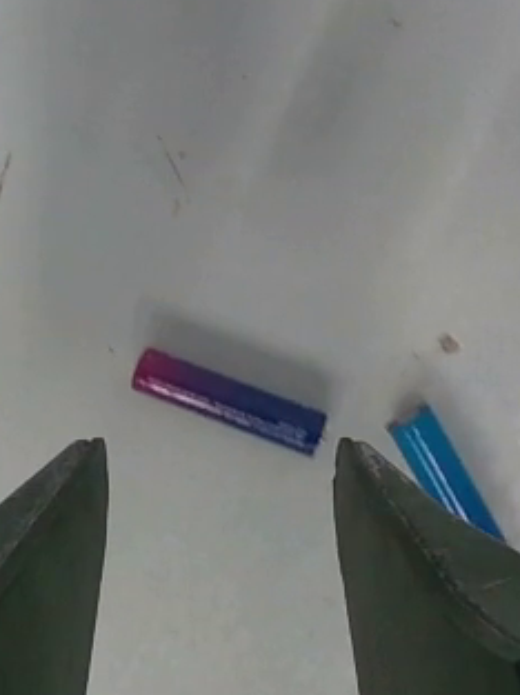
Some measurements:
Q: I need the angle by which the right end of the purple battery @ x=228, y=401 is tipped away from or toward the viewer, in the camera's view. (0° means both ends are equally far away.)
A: Toward the viewer by 3°.
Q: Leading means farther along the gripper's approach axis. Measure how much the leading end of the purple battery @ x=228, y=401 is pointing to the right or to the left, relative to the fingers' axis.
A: To the left by 71°.
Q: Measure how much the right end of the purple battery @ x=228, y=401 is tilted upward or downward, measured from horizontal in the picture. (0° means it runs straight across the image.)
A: Downward by 21°.
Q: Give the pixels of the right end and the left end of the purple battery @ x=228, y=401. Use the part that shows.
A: x=320, y=436 and x=136, y=366
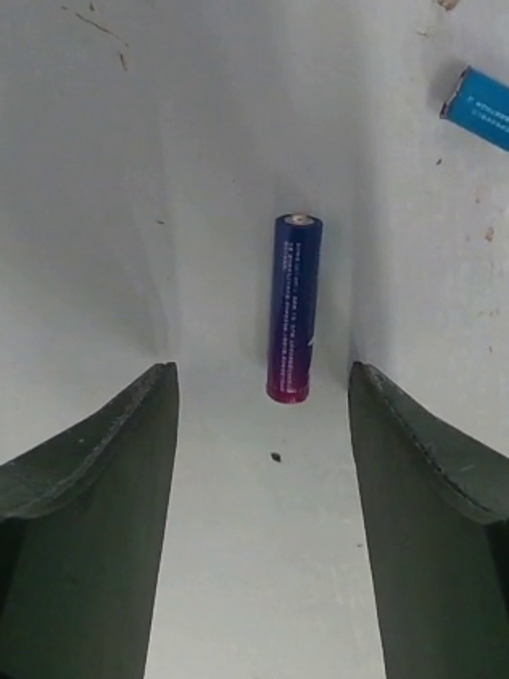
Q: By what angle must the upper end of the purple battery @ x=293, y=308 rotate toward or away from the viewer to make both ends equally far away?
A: Turn it away from the viewer by 21°.
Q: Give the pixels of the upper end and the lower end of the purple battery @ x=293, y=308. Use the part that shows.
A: x=300, y=214 and x=285, y=403
